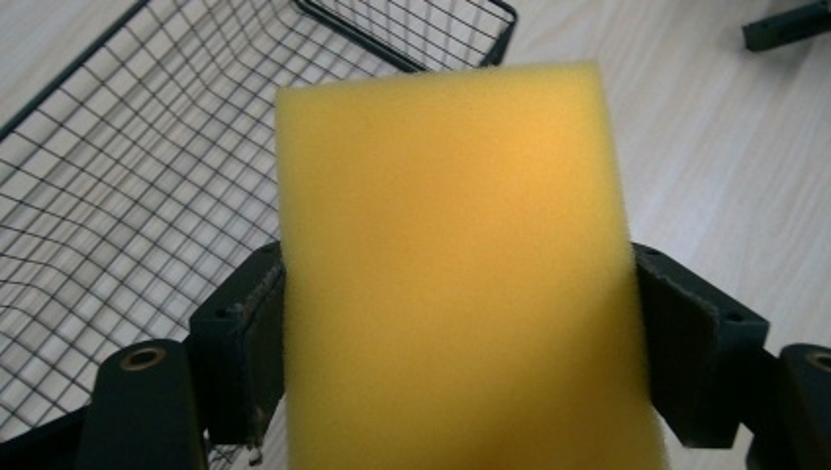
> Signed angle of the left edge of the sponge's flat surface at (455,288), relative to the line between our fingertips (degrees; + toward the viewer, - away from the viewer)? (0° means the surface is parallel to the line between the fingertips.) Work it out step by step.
Normal (right, down, forward): x=-0.01, y=-0.14, z=-0.99
Line between the fingertips: x=1.00, y=0.00, z=0.00
Result: 0
